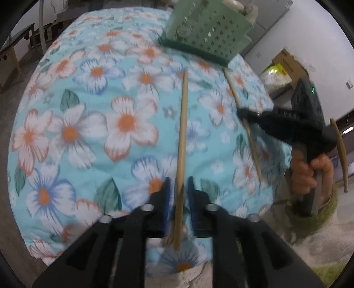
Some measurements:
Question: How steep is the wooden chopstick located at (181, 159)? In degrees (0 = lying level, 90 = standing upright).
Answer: 1 degree

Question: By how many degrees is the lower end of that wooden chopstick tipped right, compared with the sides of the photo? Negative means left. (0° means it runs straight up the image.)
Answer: -3

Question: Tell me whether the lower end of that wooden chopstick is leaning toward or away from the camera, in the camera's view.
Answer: toward the camera

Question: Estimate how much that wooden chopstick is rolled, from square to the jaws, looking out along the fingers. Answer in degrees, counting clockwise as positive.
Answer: 4

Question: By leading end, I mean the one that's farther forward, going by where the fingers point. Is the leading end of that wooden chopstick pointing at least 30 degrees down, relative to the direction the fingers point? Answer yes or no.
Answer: no

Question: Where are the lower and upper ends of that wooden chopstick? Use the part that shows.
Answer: (176, 250) and (185, 68)

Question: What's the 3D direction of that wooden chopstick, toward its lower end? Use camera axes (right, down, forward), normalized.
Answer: [-0.06, 0.91, -0.40]

